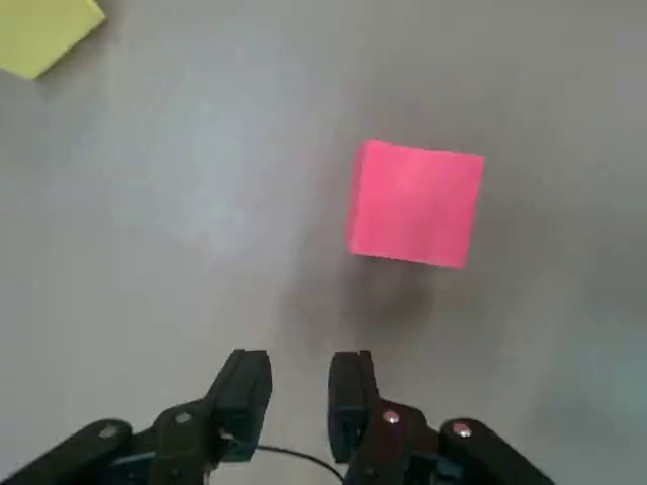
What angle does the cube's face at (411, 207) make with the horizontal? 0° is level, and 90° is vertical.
1 degree.

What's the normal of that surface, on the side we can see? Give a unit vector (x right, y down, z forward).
x=0.01, y=0.12, z=-0.99

